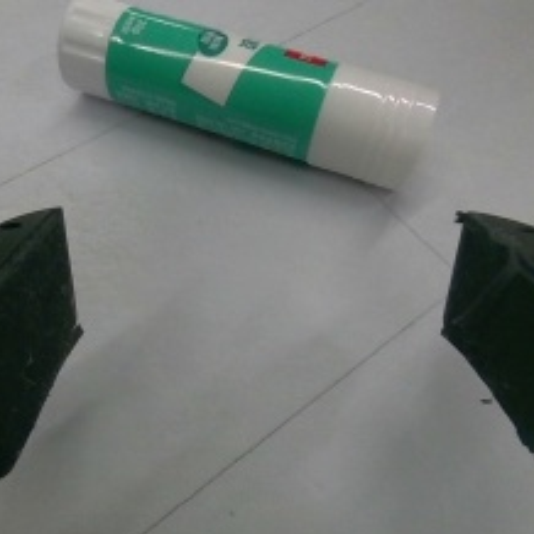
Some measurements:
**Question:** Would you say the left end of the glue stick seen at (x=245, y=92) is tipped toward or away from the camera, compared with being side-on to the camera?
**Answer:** away

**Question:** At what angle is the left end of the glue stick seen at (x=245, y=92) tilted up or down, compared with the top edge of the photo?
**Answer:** 16 degrees up

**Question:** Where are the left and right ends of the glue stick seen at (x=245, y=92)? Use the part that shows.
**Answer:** (x=60, y=39) and (x=423, y=143)

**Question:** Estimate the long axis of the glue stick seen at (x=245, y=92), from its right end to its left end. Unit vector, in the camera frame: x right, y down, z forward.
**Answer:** (-0.95, -0.32, 0.07)

